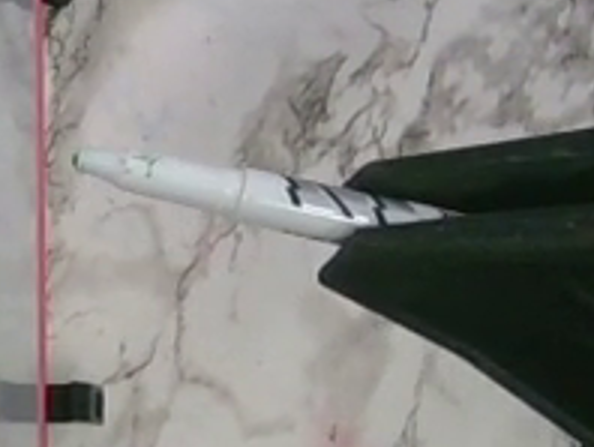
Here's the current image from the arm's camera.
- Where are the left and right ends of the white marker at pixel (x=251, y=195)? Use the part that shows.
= (x=74, y=164) and (x=444, y=229)
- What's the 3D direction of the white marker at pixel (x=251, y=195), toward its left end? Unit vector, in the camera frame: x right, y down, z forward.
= [-0.98, -0.19, -0.11]
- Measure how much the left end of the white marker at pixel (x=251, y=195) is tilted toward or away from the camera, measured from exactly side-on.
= toward the camera by 4 degrees
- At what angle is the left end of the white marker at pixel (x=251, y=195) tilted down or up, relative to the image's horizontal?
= up by 10 degrees
